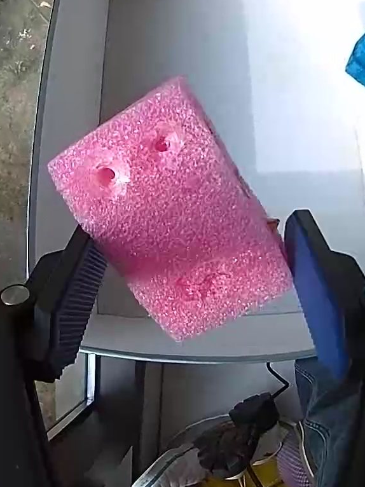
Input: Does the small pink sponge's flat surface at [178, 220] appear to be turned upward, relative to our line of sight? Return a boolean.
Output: false
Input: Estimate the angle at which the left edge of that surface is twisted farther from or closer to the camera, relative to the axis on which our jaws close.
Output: closer to the camera by 1 degree
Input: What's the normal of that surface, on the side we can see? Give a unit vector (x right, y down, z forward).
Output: (-0.01, 0.44, -0.90)
